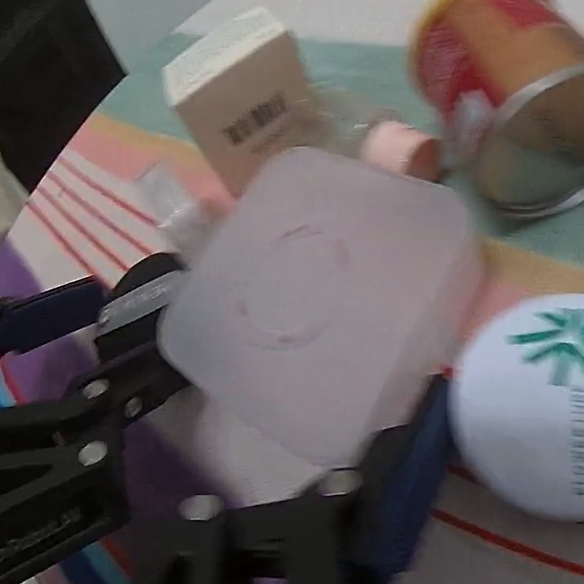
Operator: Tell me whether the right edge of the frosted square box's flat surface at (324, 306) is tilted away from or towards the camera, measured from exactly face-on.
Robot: Towards.
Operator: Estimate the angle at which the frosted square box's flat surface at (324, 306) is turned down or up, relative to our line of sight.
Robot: Up by 27°.
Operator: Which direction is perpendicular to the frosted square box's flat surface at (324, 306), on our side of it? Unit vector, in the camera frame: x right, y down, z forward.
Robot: [-0.49, -0.44, -0.76]
